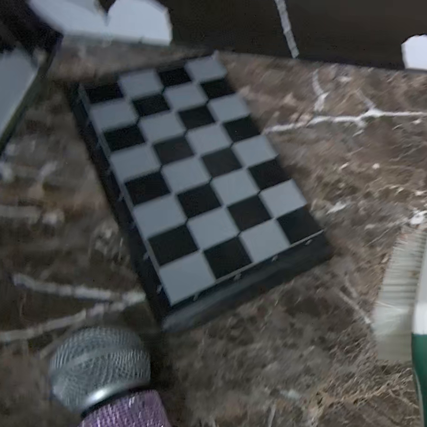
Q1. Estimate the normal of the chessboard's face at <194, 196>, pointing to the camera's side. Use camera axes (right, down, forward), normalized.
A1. x=-0.33, y=-0.56, z=-0.76

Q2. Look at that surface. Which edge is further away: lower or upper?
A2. upper

